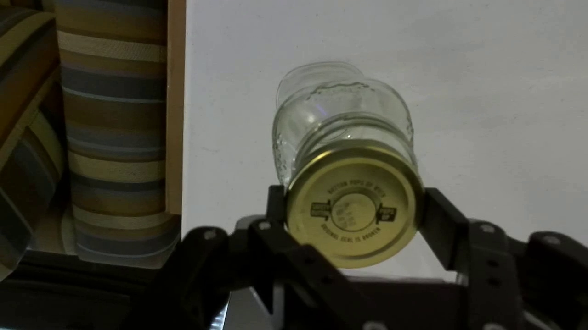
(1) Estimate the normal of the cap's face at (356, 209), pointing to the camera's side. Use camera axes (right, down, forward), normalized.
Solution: x=0.02, y=0.31, z=-0.95
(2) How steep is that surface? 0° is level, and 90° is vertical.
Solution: 4°
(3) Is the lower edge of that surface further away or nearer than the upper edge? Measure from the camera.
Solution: further away
